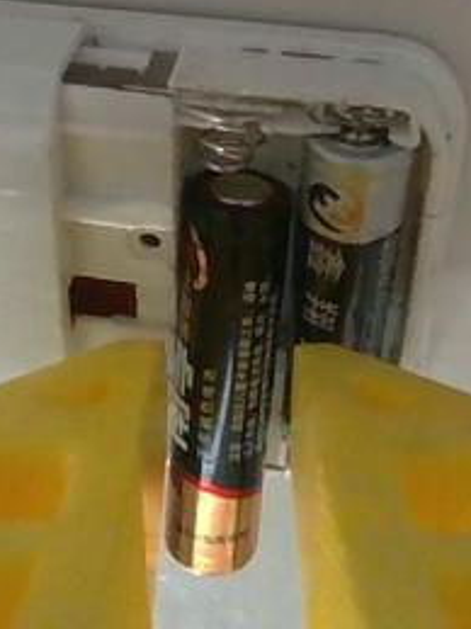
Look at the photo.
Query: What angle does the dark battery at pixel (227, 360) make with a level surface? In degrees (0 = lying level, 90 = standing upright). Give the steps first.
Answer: Ends: lower (205, 573); upper (246, 170)
Axis, upper to lower (right, down, forward): [-0.08, 0.77, 0.64]
Up: [-0.17, 0.69, -0.70]
Result: 5°
